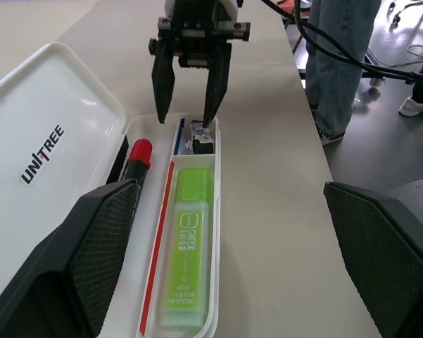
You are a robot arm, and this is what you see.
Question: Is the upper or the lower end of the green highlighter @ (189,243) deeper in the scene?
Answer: upper

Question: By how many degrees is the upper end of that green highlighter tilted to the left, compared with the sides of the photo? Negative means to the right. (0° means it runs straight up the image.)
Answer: -3

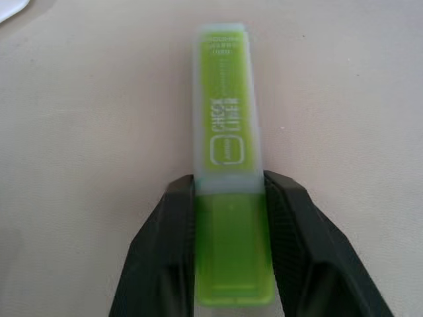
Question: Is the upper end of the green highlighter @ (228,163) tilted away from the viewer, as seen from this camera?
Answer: yep

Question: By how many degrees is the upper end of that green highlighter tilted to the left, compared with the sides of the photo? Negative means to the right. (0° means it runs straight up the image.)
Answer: 4

